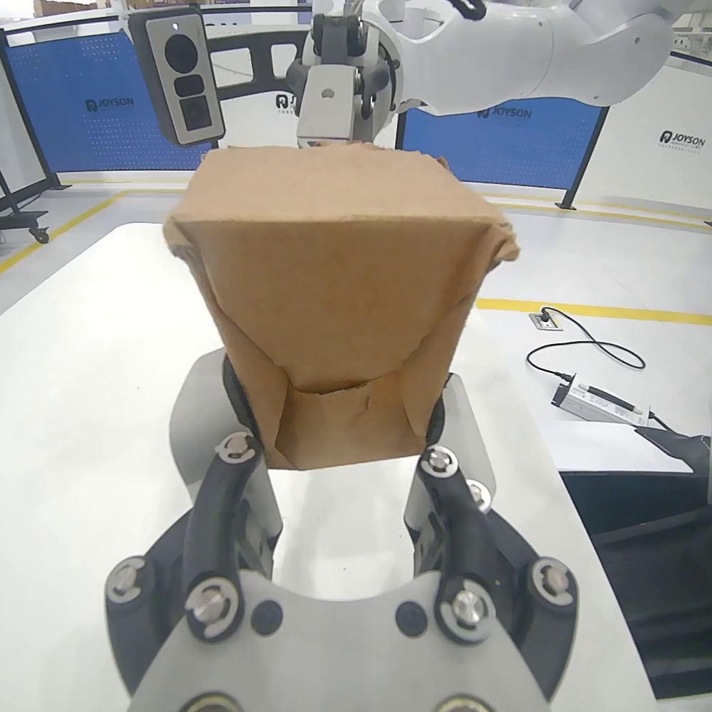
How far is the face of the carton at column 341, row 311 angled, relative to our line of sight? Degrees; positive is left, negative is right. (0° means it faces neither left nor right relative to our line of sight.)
-7

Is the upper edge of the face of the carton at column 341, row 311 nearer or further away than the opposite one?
Nearer

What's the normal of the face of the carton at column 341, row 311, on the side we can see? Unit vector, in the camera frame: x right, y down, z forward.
[0.13, 0.68, -0.72]

